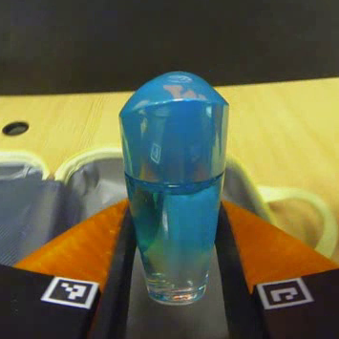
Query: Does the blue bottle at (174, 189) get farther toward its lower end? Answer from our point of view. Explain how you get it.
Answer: Ends: lower (173, 304); upper (176, 72)
Axis, upper to lower (right, down, forward): (0.00, 0.84, 0.55)
Result: yep
